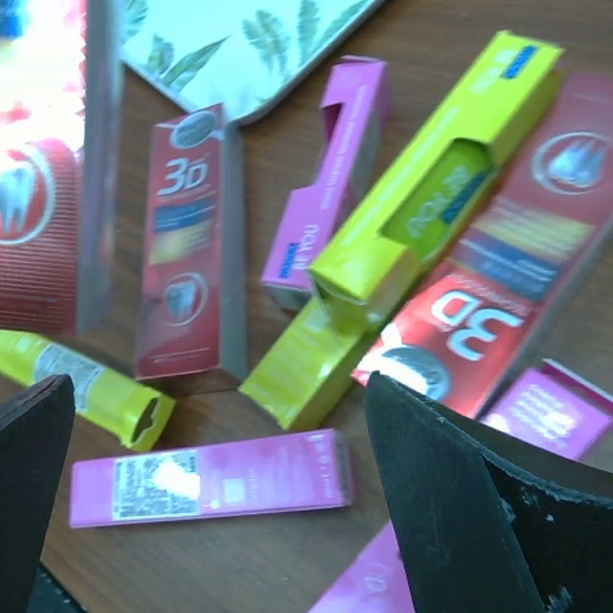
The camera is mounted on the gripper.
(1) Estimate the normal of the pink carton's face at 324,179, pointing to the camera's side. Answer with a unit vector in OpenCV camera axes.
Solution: x=-0.28, y=-0.39, z=-0.88
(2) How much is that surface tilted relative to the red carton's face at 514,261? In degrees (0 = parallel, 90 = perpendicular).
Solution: 1 degree
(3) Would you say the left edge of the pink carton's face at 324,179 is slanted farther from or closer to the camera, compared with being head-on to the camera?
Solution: farther
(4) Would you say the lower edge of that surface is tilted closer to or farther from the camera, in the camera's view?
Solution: closer
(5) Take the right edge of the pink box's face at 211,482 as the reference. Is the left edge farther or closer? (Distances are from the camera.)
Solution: farther
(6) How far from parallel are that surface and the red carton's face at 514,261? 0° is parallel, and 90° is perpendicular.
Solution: 1 degree
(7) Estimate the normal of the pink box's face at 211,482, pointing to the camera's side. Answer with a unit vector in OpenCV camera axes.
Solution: x=-0.27, y=-0.36, z=-0.89
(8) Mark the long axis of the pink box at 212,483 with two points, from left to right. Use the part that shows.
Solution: 69,502 and 351,463
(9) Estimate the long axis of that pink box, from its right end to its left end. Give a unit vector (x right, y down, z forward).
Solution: x=-0.95, y=0.24, z=0.19
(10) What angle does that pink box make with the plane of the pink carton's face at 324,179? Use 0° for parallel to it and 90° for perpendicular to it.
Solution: 0 degrees
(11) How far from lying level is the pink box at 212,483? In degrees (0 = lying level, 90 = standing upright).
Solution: 0 degrees
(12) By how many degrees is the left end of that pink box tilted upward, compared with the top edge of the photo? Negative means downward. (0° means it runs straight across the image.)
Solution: -8
